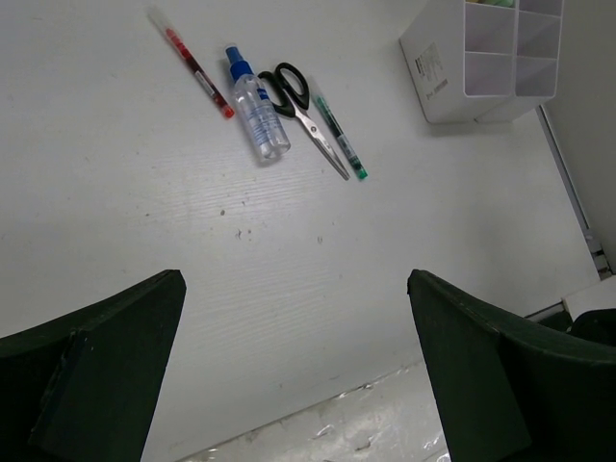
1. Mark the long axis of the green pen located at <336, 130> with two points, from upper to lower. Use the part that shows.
<308, 79> and <364, 178>
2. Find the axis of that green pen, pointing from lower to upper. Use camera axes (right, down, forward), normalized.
x=-0.48, y=-0.88, z=0.08
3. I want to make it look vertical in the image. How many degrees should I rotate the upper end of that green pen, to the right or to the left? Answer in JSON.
{"turn": "right", "degrees": 29}
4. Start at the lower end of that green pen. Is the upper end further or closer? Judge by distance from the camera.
further
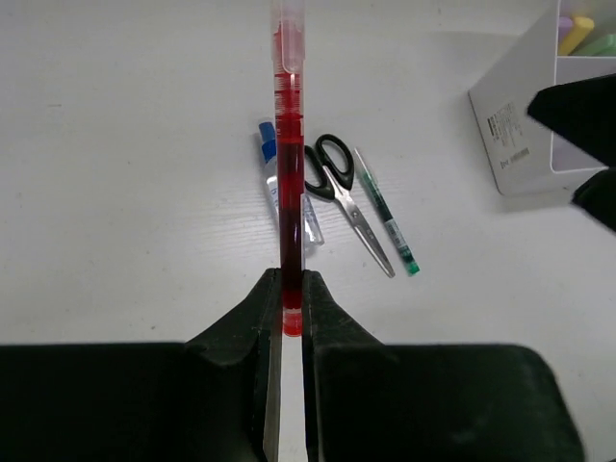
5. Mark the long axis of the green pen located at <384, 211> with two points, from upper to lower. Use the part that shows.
<352, 149> and <415, 274>
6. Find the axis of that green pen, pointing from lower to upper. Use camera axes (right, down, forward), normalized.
x=-0.41, y=-0.89, z=0.19
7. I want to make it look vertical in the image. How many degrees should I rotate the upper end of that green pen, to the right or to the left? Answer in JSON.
{"turn": "right", "degrees": 27}
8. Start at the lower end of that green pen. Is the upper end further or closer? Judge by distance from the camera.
further
